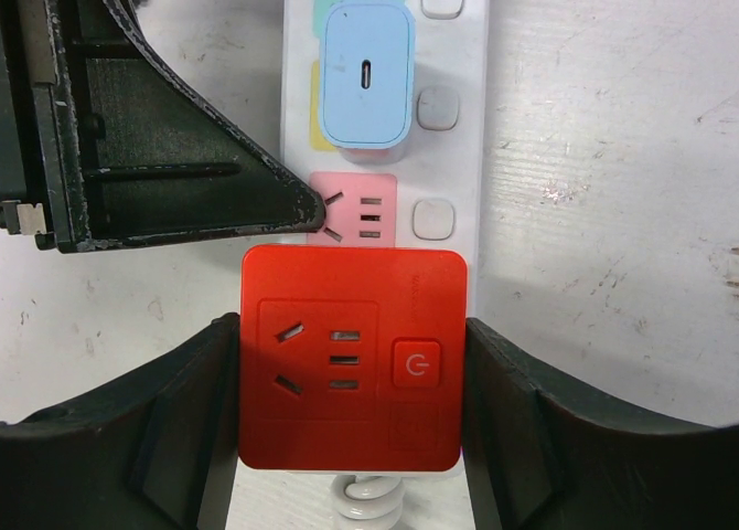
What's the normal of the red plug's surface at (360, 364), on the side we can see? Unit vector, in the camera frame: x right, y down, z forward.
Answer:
[0.03, 0.00, -1.00]
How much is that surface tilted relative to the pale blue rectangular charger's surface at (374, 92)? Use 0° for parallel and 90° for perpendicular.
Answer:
10°
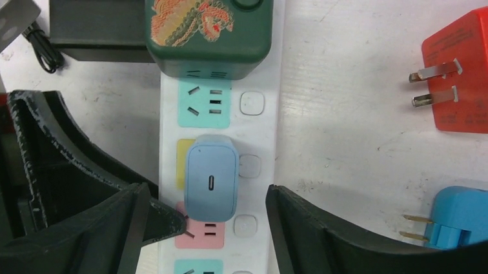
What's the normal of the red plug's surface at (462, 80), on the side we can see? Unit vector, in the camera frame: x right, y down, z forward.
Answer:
[-0.96, 0.21, 0.16]
